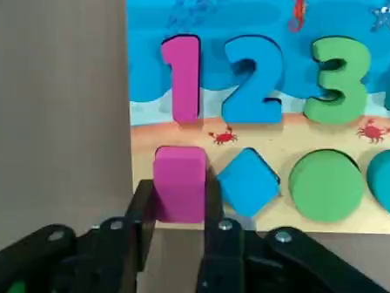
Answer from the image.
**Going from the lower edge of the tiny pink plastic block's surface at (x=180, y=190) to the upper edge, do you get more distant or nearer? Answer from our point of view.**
Nearer.

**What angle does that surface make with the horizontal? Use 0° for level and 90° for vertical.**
4 deg.

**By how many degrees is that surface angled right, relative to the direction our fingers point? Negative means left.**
0

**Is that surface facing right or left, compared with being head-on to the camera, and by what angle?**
4 deg left.

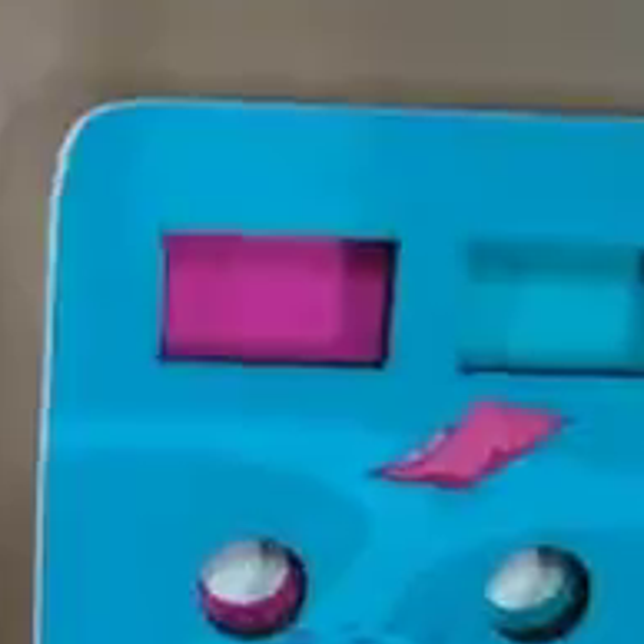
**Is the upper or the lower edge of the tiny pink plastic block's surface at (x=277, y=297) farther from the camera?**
The lower edge.

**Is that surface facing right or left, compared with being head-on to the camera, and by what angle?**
12 deg right.

